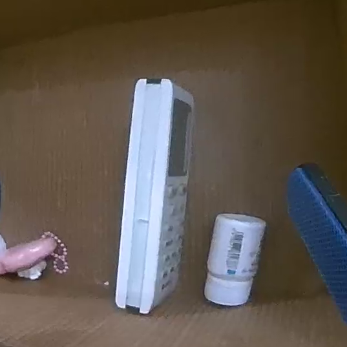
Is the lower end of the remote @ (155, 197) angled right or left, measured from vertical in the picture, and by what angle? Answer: left by 7 degrees
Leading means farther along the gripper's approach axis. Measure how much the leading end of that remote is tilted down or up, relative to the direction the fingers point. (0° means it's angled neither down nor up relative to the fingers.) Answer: up by 60 degrees
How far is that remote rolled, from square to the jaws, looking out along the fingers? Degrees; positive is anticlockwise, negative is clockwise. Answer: -7
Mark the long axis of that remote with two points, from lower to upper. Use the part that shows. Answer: (140, 314) and (168, 78)
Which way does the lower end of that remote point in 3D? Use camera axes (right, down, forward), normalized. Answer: (-0.11, 0.99, 0.01)
